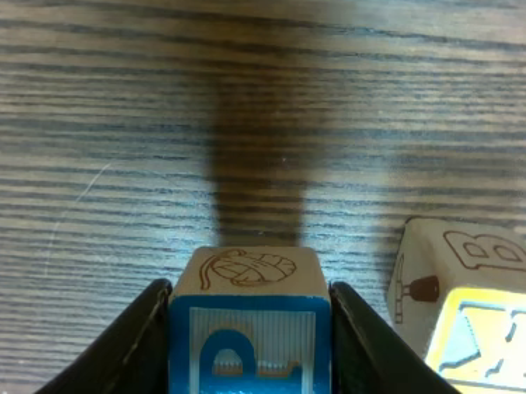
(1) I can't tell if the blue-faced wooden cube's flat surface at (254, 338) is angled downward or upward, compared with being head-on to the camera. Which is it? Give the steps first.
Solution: Normal (right, down, forward): [0.04, 0.15, -0.99]
Result: Down.
